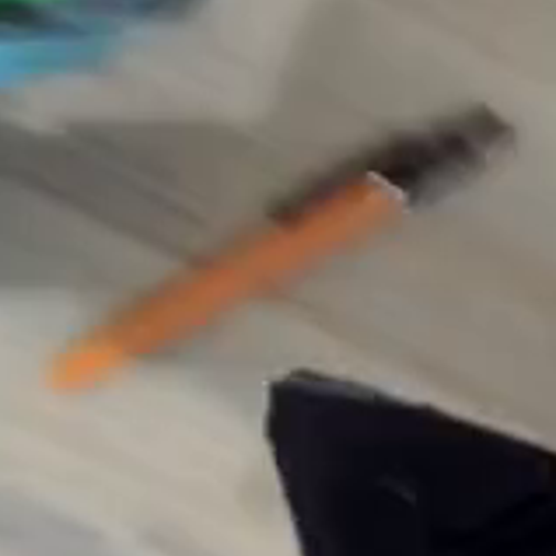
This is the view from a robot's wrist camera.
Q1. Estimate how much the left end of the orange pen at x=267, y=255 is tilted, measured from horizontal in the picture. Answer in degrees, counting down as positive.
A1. 30

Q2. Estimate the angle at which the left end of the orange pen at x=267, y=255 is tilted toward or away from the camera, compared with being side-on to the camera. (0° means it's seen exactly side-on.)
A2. Away by 7 degrees

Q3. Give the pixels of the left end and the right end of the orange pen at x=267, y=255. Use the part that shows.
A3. x=51, y=381 and x=503, y=117

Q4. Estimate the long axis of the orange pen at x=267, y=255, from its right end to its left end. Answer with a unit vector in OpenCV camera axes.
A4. [-0.85, 0.51, 0.12]

